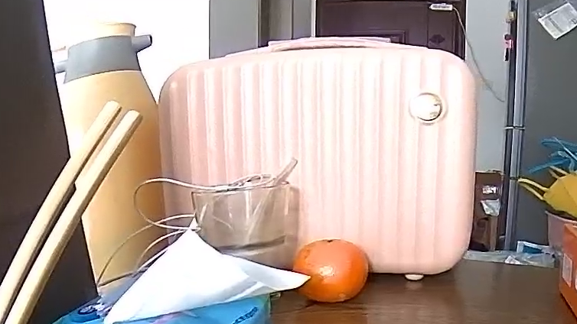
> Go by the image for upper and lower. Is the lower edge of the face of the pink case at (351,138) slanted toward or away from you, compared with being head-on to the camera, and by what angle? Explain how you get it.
Normal (right, down, forward): (-0.19, 0.07, -0.98)
Result: Away by 1°.
